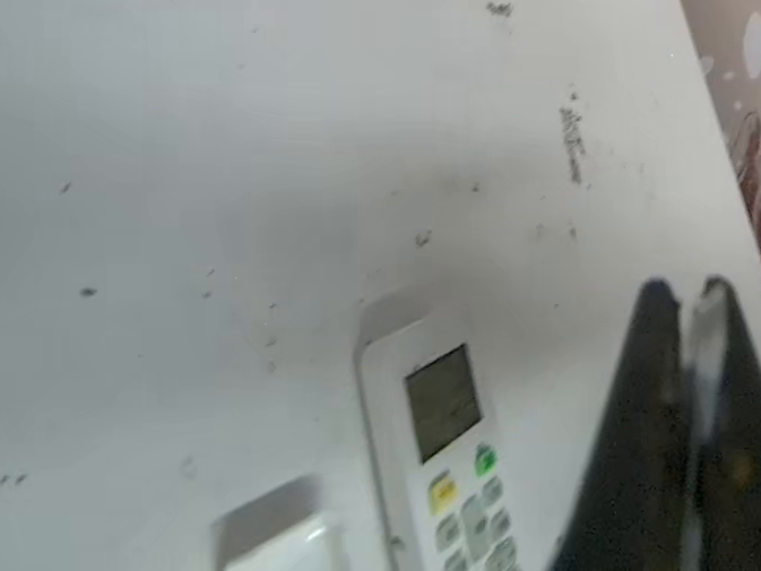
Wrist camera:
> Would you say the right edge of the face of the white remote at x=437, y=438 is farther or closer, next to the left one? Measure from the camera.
farther
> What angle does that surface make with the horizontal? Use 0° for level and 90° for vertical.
1 degree
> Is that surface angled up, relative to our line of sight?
yes
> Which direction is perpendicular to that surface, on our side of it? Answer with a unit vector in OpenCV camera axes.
x=0.69, y=-0.23, z=-0.68
